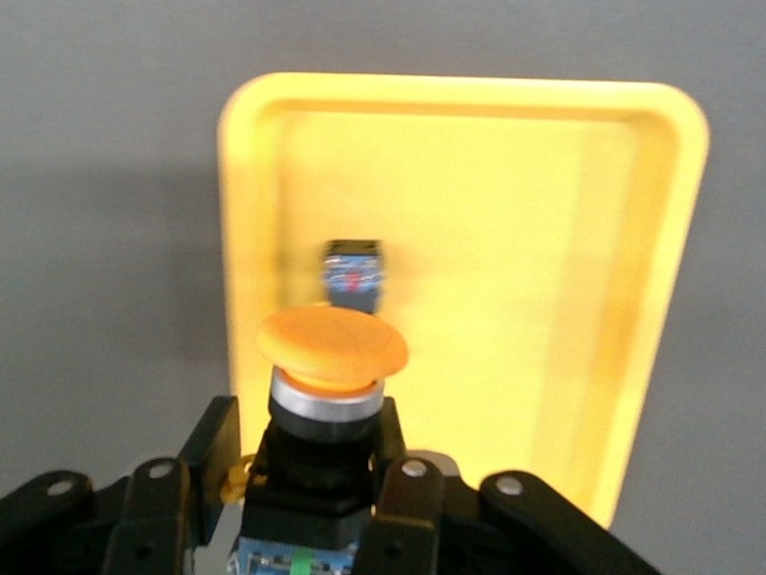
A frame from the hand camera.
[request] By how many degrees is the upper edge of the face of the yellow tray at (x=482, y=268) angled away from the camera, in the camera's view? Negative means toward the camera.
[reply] -22
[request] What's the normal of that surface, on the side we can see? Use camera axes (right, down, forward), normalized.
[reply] x=0.02, y=0.41, z=-0.91
